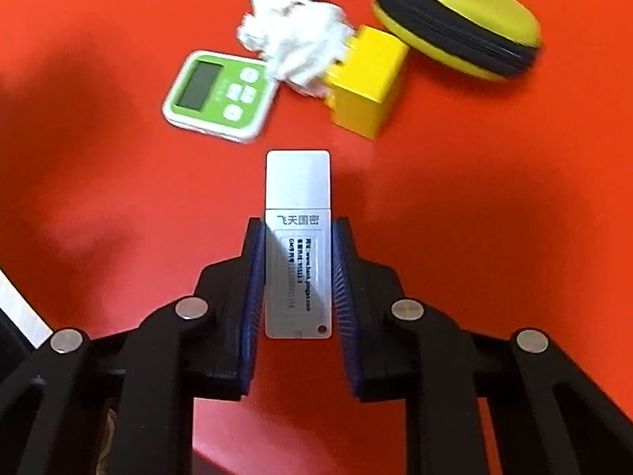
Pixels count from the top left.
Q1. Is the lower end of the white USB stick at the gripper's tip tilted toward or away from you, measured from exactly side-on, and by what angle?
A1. toward by 2 deg

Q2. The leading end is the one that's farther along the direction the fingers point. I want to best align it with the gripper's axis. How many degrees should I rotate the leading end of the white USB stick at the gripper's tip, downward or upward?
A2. turn it down by 57 deg

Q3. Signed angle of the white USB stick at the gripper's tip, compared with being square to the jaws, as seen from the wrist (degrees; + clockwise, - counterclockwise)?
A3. -2

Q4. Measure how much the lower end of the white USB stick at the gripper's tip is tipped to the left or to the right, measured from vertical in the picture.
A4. right by 1 deg

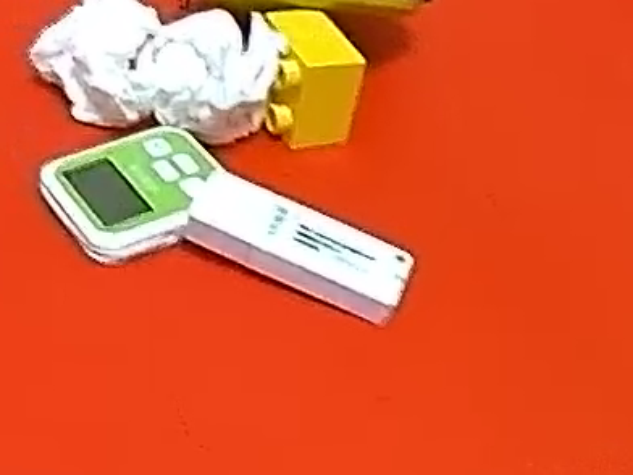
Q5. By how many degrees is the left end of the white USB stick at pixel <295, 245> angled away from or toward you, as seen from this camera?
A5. away by 4 deg

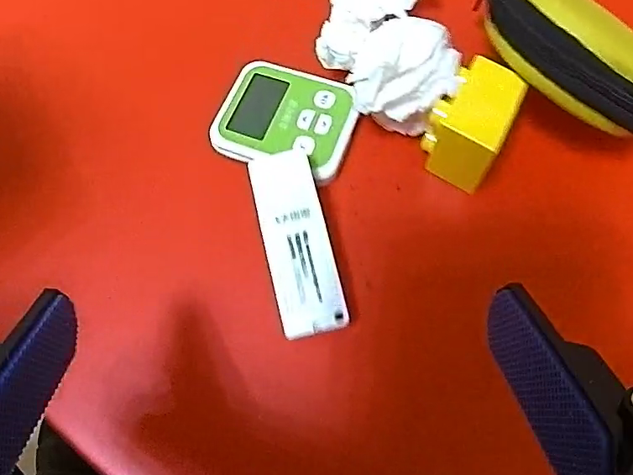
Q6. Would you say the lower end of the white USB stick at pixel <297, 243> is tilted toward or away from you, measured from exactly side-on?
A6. toward

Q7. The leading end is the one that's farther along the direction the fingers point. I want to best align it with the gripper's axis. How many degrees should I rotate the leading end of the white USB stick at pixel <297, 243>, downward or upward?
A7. turn it down by 53 deg

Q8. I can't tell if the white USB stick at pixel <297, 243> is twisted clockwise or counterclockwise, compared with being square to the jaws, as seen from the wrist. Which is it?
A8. CCW

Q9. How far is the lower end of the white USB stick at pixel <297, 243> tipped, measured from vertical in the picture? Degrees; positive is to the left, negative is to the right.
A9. -14

